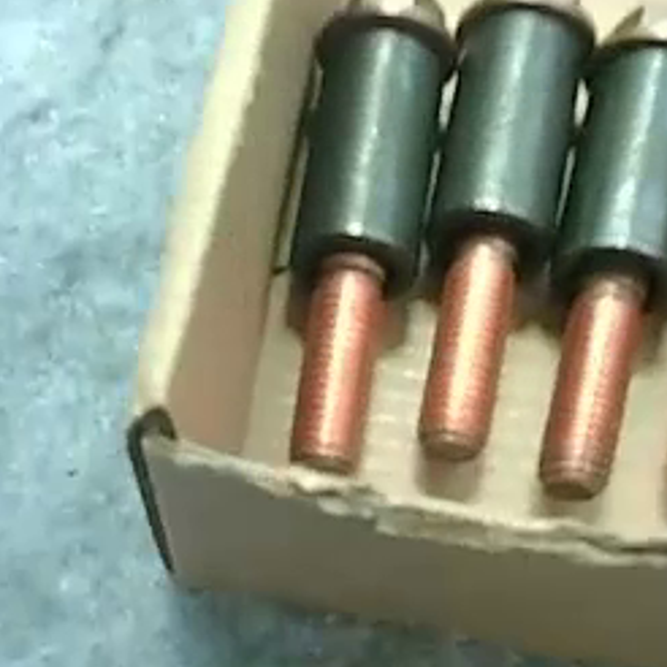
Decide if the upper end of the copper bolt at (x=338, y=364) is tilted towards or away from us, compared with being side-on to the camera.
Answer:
Away
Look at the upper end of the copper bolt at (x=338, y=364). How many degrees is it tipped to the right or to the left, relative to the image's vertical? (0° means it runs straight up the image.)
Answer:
Right by 9°
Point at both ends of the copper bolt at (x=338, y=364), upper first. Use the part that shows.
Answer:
(x=357, y=254) and (x=320, y=470)
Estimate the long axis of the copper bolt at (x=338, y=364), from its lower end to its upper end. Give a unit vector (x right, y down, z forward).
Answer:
x=0.15, y=-0.88, z=0.45
